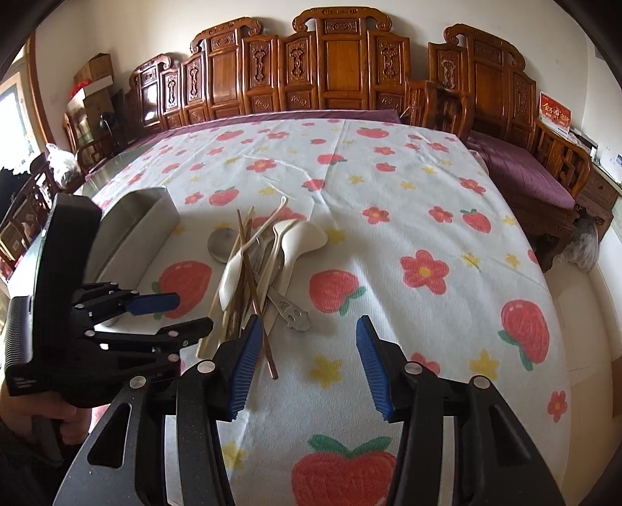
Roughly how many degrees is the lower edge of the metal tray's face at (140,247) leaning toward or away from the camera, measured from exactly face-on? Away from the camera by 5 degrees.
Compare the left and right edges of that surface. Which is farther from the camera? The right edge.
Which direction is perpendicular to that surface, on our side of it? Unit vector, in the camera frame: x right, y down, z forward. (0.98, 0.09, -0.15)
